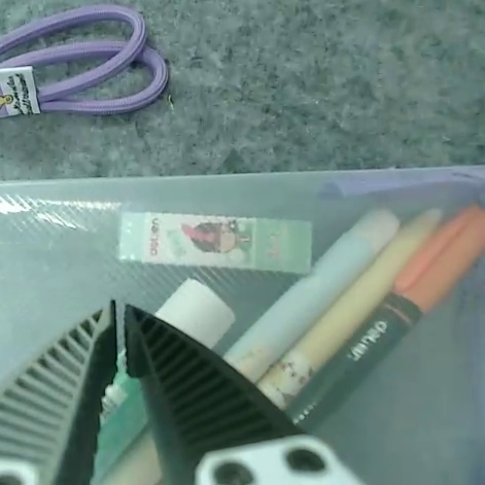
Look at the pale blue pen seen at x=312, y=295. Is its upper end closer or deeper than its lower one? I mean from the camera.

deeper

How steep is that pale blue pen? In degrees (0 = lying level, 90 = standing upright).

0 degrees

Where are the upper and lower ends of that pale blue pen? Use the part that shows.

x=391, y=213 and x=238, y=372

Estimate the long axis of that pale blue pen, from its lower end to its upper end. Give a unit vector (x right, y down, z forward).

[0.67, -0.66, 0.32]

